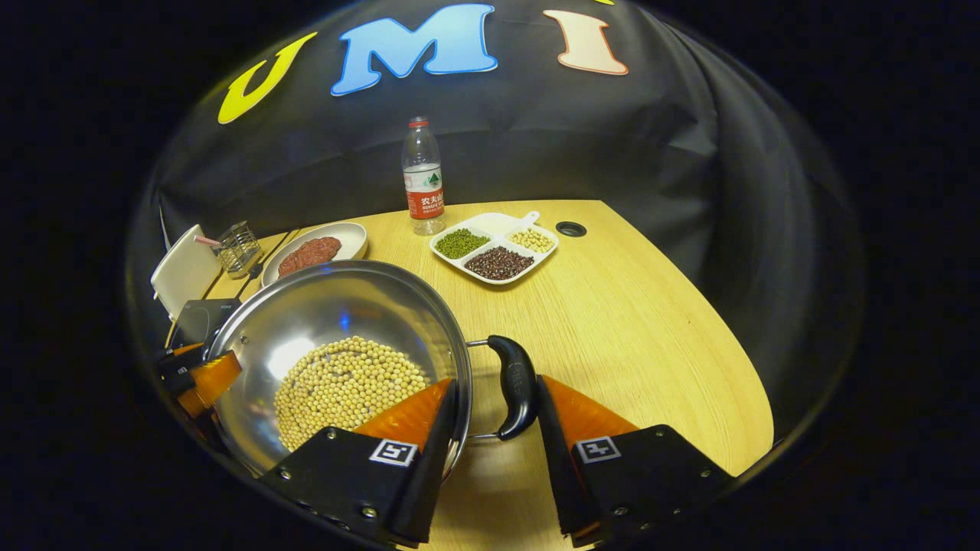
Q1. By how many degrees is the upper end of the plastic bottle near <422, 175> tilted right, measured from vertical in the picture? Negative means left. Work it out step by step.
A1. Ends: upper <419, 116>; lower <430, 234>
Result: -5

